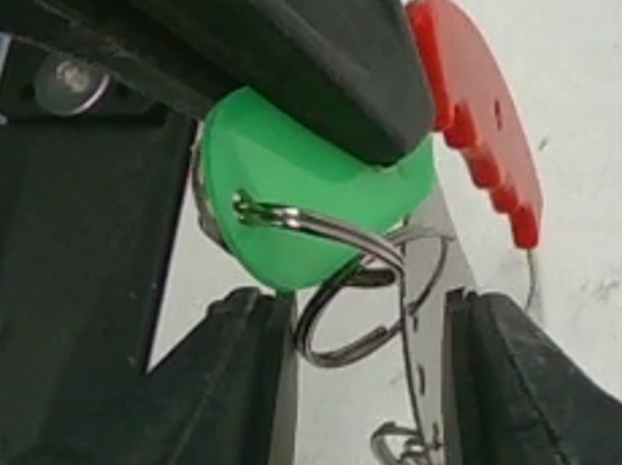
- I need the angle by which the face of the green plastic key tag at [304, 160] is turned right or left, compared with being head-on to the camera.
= 53° right
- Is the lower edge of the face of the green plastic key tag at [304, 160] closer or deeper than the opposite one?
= closer
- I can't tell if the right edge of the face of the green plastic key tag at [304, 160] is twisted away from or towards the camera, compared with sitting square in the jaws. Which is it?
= away
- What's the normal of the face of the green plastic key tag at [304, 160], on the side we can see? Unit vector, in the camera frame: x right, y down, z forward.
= x=0.77, y=-0.23, z=-0.59
